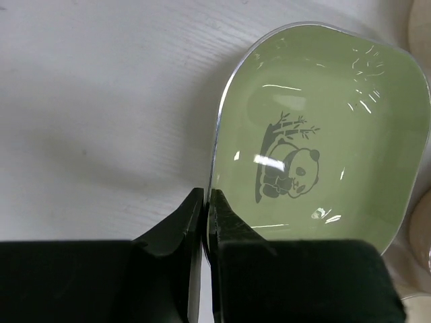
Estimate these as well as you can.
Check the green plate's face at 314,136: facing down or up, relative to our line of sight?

Down

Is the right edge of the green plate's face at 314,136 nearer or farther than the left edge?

Farther

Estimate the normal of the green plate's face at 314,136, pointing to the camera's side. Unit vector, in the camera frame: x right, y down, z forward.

(0.18, 0.24, -0.95)

